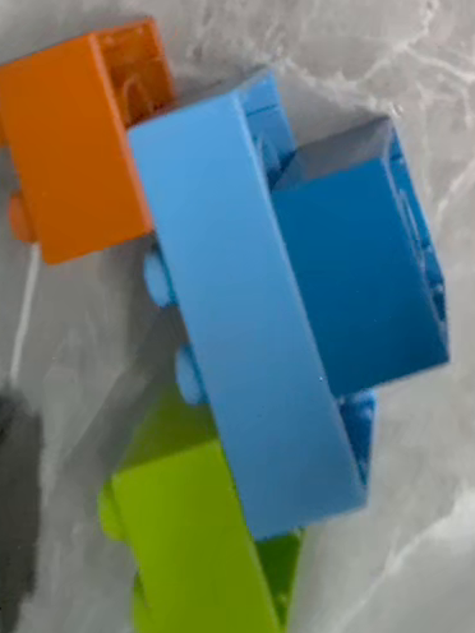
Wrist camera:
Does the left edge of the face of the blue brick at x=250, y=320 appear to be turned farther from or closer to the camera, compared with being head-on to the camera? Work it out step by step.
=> Normal (right, down, forward): [-0.20, 0.36, -0.91]
Result: Farther from the camera
